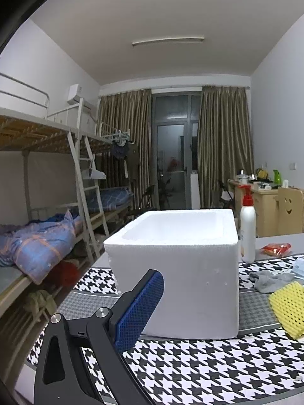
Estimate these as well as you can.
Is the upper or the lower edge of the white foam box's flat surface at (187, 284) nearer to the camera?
the upper edge

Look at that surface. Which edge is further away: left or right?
the left edge

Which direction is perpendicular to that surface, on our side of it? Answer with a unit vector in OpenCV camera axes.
[-0.33, 0.17, -0.93]

